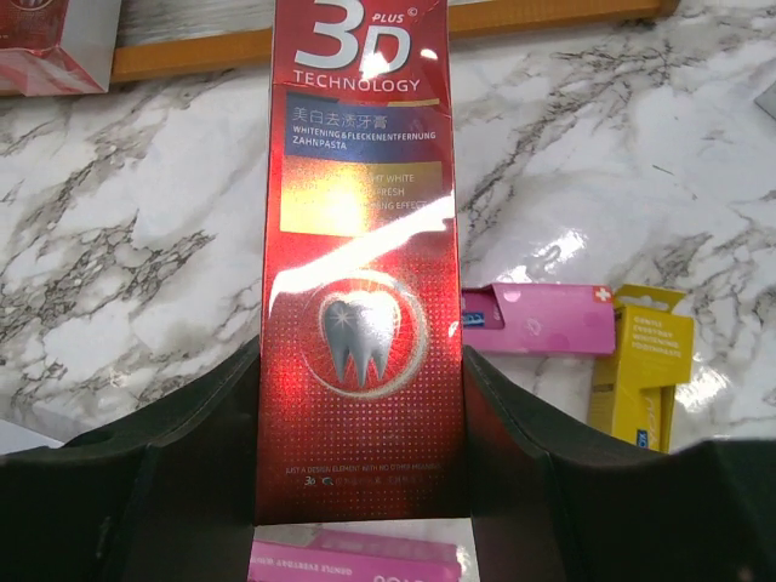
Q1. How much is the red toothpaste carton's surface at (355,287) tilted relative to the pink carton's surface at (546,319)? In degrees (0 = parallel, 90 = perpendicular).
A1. 12°.

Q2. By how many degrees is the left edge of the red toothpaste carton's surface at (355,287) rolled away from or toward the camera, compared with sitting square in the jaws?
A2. 7° toward.

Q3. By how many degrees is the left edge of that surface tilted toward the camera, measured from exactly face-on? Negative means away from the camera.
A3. 2

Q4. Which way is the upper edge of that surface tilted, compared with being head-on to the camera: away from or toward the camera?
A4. Away.

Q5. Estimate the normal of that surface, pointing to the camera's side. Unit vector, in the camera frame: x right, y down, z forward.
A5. x=0.11, y=-0.25, z=-0.96

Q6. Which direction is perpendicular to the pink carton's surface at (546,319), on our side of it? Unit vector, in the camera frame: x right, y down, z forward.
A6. x=-0.09, y=-0.19, z=-0.98

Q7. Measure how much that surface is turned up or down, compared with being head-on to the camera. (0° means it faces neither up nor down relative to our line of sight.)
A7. 8° up.

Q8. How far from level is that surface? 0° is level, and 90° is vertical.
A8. 3°.

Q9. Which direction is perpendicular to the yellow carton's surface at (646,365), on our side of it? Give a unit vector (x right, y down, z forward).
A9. x=-0.02, y=-0.20, z=-0.98

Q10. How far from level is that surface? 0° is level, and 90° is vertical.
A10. 4°.

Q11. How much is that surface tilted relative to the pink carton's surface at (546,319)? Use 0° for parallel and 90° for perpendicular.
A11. 4°.

